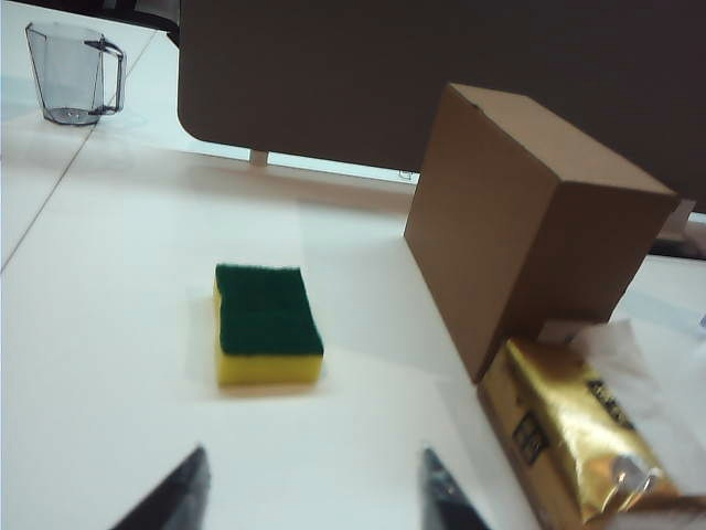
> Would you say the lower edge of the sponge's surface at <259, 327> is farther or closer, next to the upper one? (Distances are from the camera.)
closer
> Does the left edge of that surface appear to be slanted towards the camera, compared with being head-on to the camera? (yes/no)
yes
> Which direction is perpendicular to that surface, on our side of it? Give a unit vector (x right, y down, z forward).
(0.24, -0.82, -0.52)
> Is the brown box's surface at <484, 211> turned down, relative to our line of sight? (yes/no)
no
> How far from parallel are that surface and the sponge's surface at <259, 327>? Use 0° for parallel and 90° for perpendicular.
87 degrees
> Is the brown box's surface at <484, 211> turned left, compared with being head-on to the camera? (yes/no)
yes
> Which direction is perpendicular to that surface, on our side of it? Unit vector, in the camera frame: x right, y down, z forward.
(-0.97, -0.07, -0.23)
